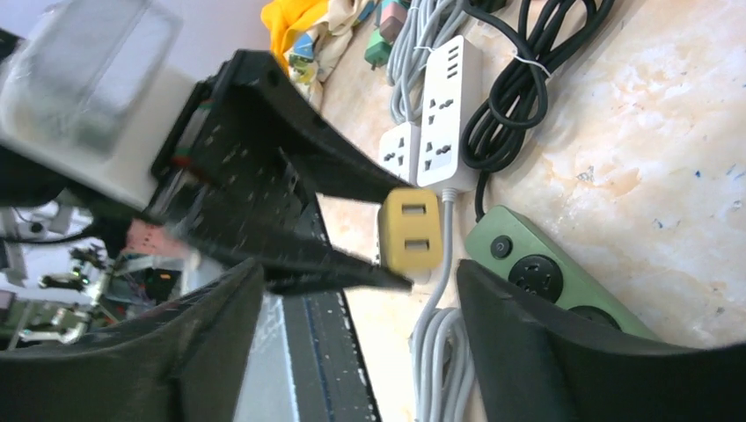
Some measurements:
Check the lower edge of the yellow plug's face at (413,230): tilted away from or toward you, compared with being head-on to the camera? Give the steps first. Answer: Normal (right, down, forward): x=0.09, y=-0.25, z=-0.96
Result: toward me
